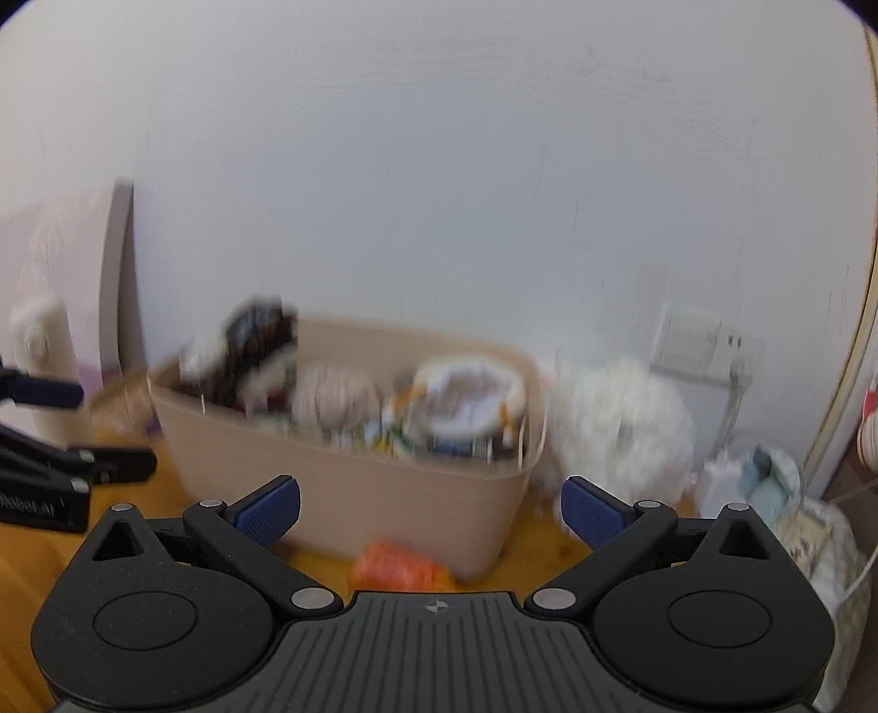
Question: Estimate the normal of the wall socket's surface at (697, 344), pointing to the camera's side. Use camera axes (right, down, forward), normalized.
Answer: (-0.12, 0.34, -0.93)

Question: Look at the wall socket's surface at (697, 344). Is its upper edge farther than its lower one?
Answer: no

